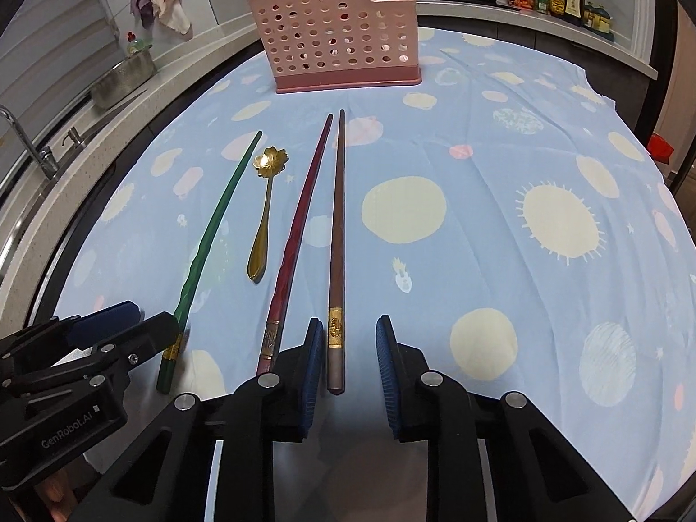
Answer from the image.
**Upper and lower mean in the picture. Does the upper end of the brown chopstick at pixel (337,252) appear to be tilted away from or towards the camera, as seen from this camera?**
Away

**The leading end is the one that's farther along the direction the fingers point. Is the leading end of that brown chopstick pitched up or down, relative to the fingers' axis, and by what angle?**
41° up

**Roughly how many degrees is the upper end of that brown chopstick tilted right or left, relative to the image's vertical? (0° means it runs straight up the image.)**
1° right

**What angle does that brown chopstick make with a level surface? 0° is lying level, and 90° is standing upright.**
1°

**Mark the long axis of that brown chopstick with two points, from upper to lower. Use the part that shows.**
(342,109) and (335,395)

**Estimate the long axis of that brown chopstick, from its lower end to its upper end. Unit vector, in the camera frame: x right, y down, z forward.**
x=0.00, y=-0.83, z=0.55

